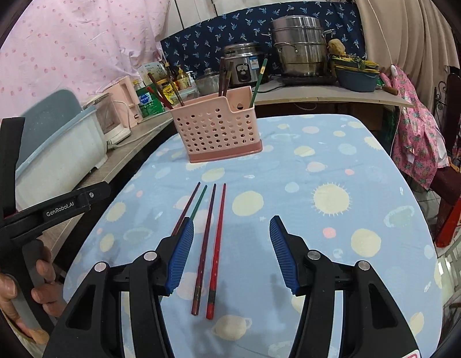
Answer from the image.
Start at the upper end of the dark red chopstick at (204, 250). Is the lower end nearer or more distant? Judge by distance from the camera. Nearer
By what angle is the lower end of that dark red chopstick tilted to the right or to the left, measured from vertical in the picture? Left by 9°
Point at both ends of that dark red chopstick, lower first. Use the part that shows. (194, 315) and (215, 183)
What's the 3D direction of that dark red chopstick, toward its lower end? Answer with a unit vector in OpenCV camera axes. x=-0.05, y=0.64, z=-0.77
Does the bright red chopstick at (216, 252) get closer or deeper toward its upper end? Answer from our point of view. Deeper
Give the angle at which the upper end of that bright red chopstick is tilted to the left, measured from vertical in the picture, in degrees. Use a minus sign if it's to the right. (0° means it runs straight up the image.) -6
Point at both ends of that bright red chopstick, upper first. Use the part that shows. (224, 183) and (209, 319)
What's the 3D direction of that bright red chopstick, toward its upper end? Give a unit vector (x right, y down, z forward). x=0.06, y=-0.63, z=0.77
